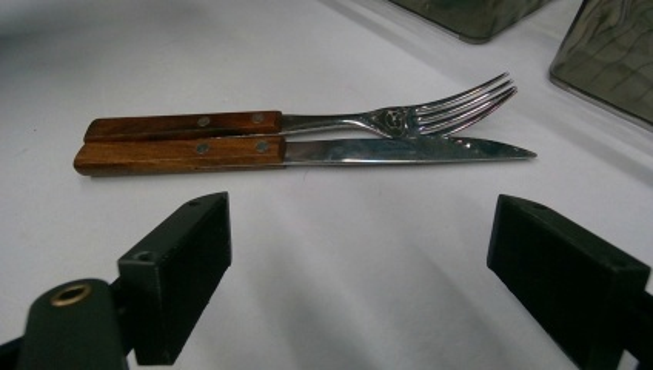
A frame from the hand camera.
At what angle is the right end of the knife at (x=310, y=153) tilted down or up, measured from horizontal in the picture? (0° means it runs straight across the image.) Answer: 1° up.
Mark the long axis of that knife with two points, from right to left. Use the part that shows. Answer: (x=535, y=149) and (x=73, y=157)
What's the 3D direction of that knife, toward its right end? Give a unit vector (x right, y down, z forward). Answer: (1.00, -0.01, -0.03)
